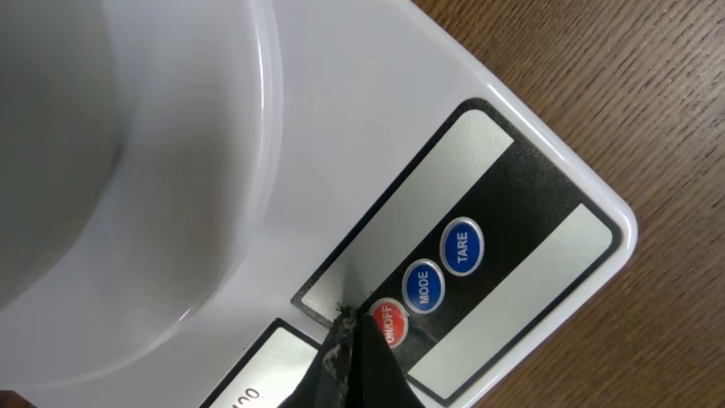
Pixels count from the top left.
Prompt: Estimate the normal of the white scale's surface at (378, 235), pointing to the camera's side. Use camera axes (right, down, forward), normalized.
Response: [0.00, 0.25, -0.97]

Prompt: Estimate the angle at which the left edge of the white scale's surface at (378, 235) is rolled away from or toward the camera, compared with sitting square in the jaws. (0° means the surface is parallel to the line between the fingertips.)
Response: 0 deg.

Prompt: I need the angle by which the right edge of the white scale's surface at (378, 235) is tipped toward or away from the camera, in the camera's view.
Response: Away by 3 deg.

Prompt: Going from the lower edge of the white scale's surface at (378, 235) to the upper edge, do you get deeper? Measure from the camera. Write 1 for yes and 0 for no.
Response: 0

